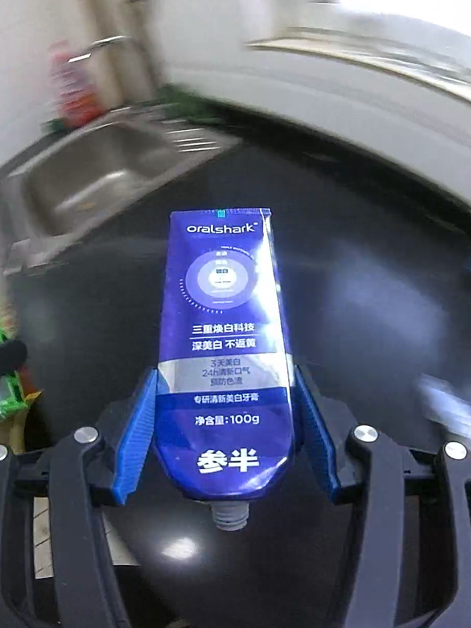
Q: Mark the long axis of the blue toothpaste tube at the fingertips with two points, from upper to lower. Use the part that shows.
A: column 211, row 209 and column 233, row 529
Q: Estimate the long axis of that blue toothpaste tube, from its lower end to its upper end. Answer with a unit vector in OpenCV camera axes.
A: [-0.08, -0.85, 0.53]
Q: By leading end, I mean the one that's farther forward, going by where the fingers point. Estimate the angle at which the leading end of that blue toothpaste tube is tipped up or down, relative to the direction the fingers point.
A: 40° up
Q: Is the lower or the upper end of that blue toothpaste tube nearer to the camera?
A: the lower end
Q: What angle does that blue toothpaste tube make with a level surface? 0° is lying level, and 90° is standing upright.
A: 0°
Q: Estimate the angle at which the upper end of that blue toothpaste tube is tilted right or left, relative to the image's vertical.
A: 4° left
